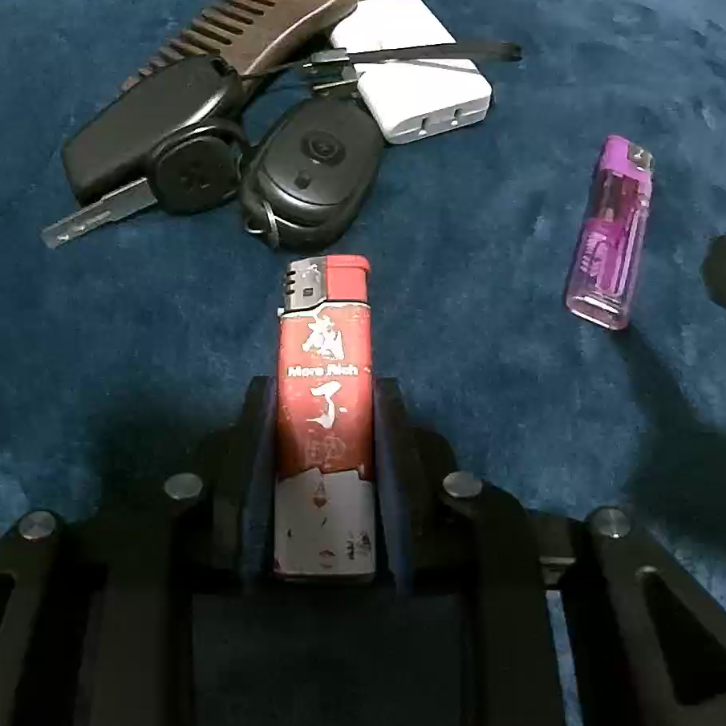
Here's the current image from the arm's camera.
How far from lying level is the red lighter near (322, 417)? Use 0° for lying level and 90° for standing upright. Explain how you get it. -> Ends: upper (321, 255); lower (324, 578)
Axis, lower to upper (right, down, forward): [-0.04, -0.96, 0.28]
Up: [0.12, -0.27, -0.96]
Result: 1°
